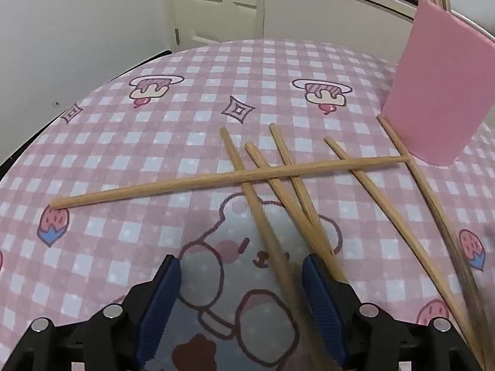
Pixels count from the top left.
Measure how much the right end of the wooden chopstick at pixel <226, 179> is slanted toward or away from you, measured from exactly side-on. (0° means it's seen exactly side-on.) 2° away.
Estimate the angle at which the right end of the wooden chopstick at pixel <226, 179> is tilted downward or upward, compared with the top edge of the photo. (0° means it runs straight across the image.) 7° up.
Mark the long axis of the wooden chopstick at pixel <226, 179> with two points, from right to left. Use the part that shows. <404, 159> and <50, 204>
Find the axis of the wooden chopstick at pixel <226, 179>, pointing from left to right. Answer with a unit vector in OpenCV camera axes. x=0.99, y=-0.13, z=0.10
